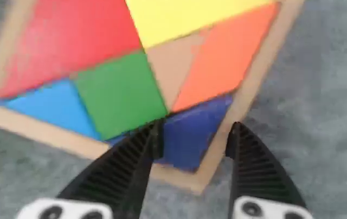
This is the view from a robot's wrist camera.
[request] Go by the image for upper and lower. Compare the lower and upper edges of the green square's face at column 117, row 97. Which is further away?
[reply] The lower edge.
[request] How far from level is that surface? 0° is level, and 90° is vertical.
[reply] 1 degree.
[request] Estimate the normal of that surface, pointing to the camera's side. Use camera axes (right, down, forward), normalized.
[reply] (0.10, 0.27, -0.96)
